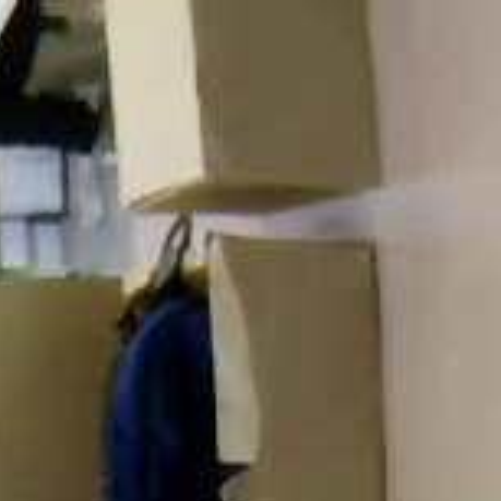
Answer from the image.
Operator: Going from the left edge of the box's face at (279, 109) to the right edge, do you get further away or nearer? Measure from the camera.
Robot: further away
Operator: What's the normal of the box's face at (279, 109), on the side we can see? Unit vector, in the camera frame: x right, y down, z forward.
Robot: [0.27, -0.05, -0.96]
